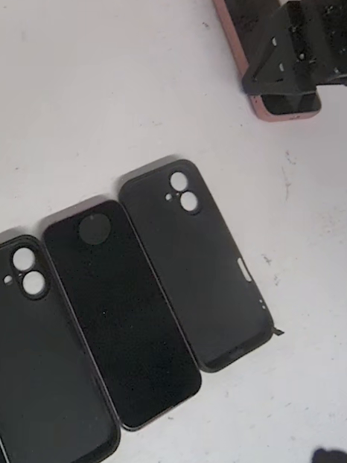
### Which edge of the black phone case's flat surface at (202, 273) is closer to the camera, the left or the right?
Left.

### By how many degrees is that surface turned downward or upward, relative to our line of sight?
Up by 16 deg.

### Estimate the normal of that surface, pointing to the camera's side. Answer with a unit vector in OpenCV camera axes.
[0.45, -0.31, -0.84]

